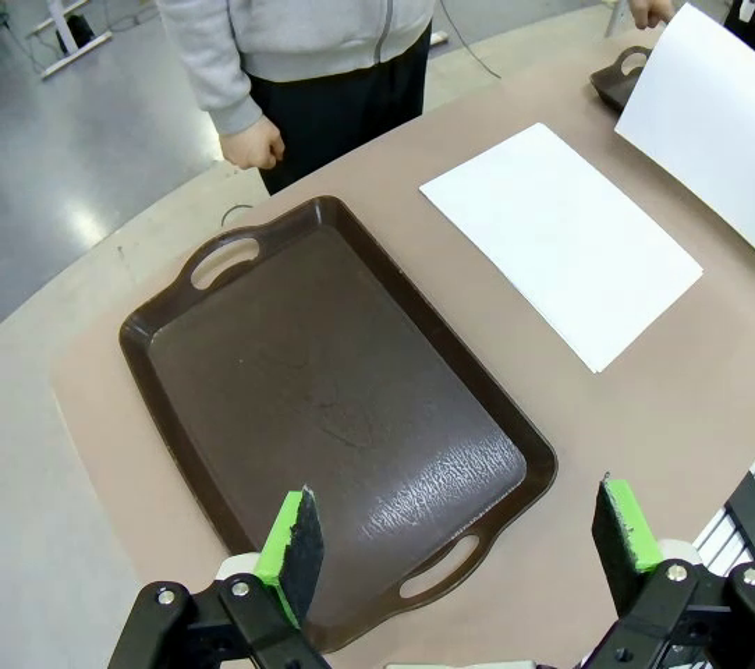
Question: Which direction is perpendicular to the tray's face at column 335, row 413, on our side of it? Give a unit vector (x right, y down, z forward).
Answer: [-0.05, -0.40, -0.91]

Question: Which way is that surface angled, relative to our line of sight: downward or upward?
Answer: upward

